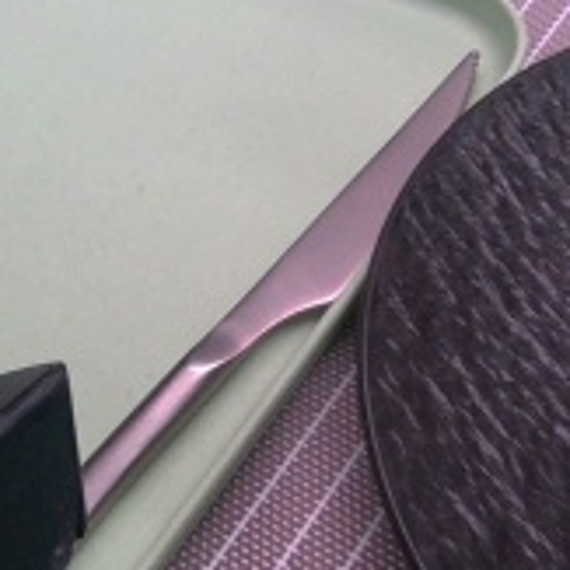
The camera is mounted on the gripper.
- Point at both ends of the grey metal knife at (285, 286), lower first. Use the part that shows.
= (78, 510) and (487, 68)
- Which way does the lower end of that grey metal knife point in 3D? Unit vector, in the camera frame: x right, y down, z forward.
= (-0.65, 0.71, -0.28)
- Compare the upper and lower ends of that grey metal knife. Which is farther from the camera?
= Upper
